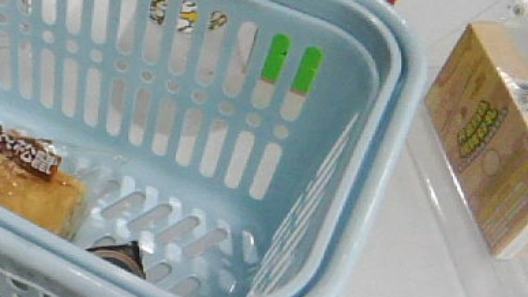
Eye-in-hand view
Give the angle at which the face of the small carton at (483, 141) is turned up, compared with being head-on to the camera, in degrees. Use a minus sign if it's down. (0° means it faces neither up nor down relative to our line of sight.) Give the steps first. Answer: Normal (right, down, forward): (-0.95, -0.02, -0.30)
Result: 3
